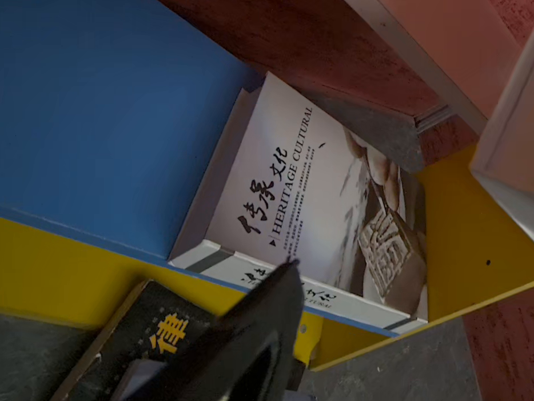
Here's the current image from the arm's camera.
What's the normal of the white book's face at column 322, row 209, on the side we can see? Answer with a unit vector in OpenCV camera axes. x=0.59, y=-0.31, z=-0.75
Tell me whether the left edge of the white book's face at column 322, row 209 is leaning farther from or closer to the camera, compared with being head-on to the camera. Closer
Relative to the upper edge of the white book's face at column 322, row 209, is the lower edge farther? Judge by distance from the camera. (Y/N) N
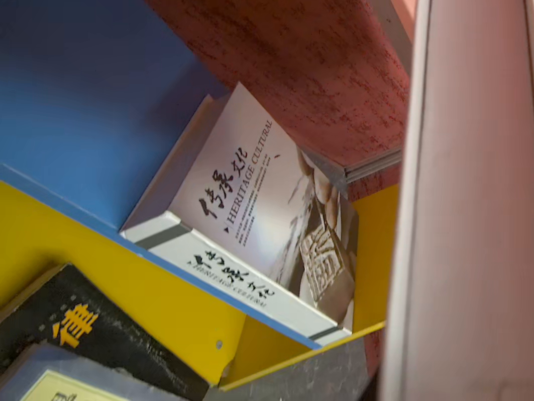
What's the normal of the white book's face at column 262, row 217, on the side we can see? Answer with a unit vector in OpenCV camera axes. x=0.76, y=-0.29, z=-0.58
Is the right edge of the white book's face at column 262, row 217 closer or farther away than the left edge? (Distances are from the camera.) Farther away
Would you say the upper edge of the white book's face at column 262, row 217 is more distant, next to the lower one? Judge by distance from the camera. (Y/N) Y
